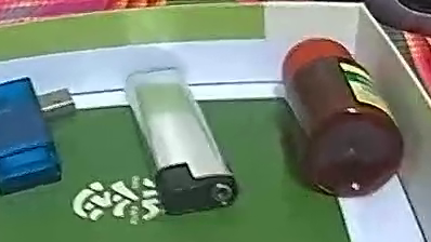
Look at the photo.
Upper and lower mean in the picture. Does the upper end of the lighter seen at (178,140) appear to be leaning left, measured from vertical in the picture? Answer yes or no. yes
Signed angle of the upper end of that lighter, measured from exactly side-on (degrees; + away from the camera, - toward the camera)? 57
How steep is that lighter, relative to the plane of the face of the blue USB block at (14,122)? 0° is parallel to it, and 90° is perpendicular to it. 1 deg
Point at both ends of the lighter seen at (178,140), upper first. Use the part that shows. (148,67) and (207,213)
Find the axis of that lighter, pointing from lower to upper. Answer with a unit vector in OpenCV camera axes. [-0.24, -0.51, 0.83]
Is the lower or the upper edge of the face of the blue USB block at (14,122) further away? upper
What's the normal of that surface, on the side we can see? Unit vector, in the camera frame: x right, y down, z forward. [-0.02, -0.84, -0.55]
